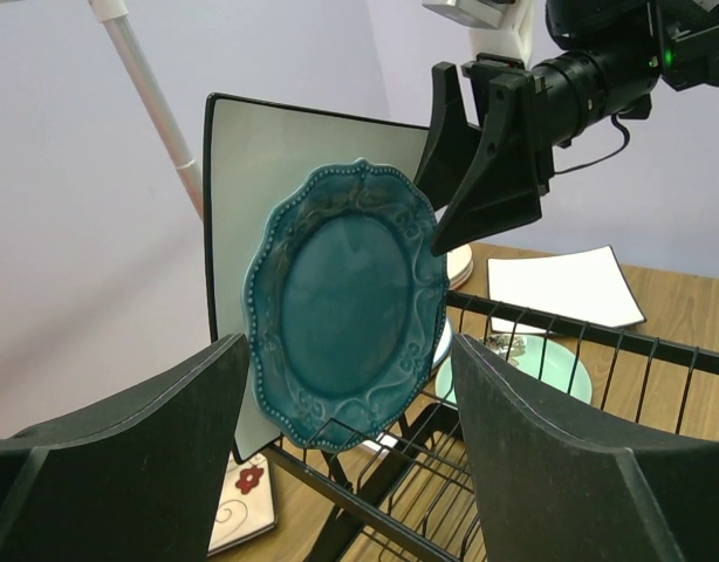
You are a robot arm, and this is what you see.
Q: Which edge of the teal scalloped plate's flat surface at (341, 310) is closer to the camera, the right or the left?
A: left
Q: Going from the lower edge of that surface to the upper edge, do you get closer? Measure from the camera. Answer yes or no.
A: yes
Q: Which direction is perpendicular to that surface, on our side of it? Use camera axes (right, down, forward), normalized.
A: (0.74, 0.13, -0.66)
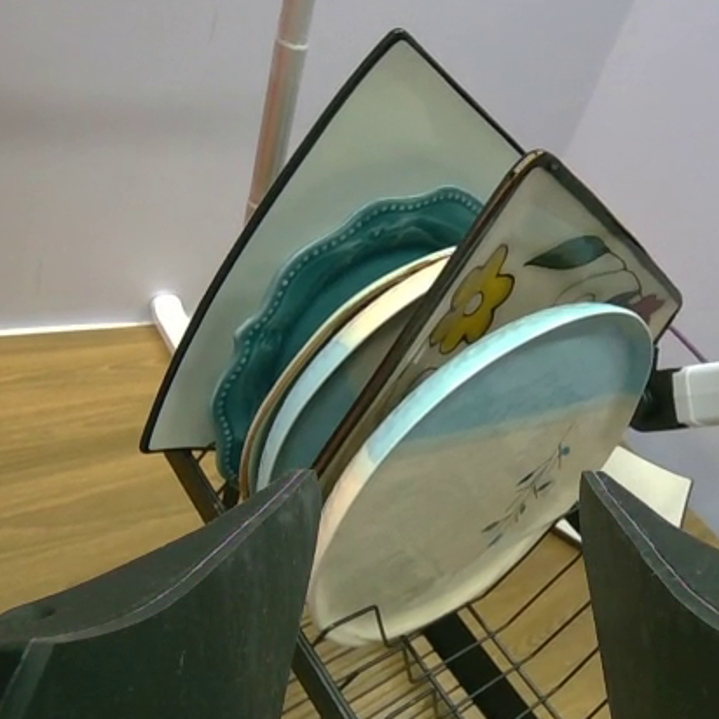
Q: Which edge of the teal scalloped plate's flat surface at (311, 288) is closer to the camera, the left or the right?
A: left
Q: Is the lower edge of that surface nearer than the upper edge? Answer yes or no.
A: no
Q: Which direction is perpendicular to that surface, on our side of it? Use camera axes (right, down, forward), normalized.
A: (0.56, 0.50, -0.66)
